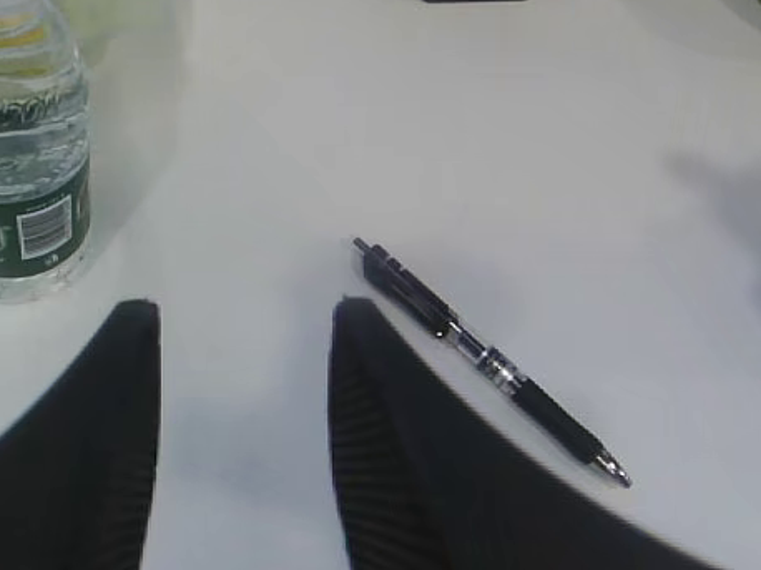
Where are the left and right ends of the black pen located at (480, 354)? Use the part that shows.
(352, 242) and (630, 485)

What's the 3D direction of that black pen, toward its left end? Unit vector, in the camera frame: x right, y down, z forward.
[-0.74, -0.66, 0.13]

